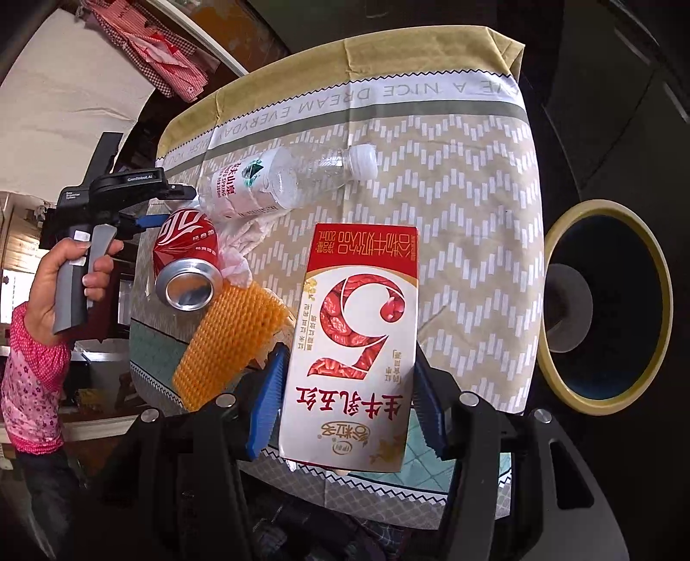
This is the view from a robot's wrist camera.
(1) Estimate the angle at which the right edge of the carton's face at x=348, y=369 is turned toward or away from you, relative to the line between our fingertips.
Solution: 6 deg toward
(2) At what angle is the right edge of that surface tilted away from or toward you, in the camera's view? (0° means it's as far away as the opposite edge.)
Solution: 4 deg toward
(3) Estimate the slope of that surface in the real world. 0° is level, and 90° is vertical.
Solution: 22 deg
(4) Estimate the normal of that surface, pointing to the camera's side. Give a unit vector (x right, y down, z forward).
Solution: [-0.09, -0.40, -0.91]
